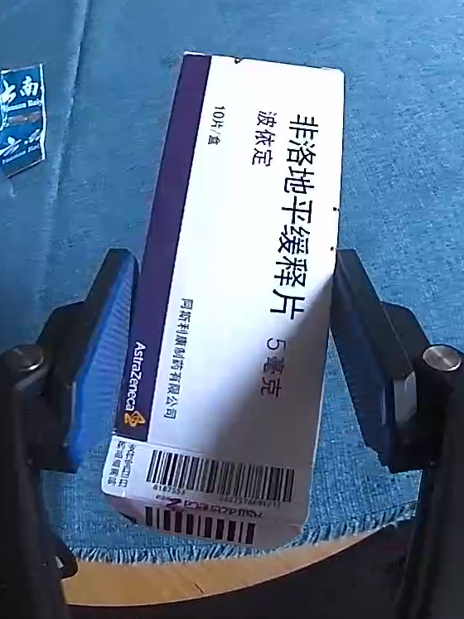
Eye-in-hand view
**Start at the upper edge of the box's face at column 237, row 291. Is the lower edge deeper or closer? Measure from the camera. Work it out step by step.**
Normal (right, down, forward): [0.00, -0.16, -0.99]
Result: Closer

